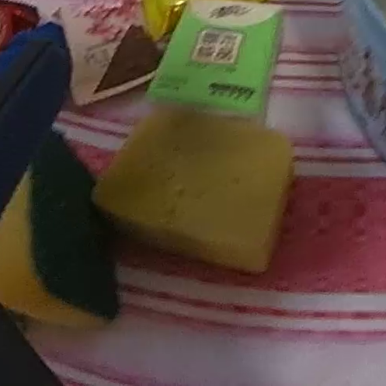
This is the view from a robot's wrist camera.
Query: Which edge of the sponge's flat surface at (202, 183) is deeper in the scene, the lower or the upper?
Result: upper
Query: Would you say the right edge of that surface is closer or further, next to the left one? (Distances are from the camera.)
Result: closer
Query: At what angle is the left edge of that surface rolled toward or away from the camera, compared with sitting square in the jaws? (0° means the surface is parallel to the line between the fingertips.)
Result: 5 degrees away
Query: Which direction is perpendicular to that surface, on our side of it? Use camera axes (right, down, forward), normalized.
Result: [-0.19, -0.44, -0.88]
